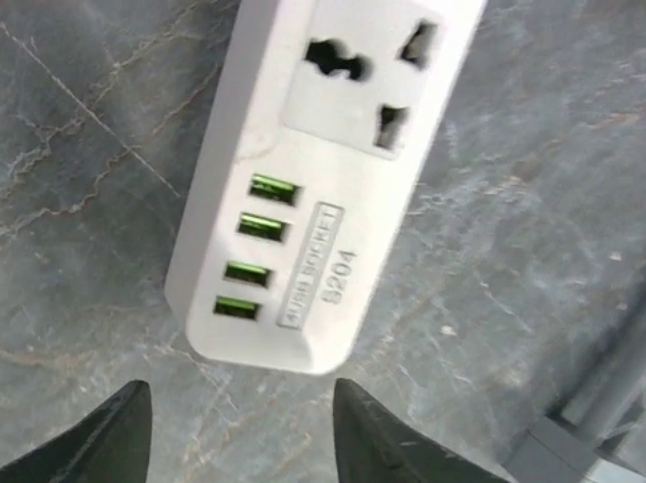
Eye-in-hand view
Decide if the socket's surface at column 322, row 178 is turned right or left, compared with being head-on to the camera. right
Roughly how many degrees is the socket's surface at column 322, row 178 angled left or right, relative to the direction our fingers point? 17° right
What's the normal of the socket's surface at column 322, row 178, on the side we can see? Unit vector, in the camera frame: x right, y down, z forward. [0.39, 0.27, -0.88]
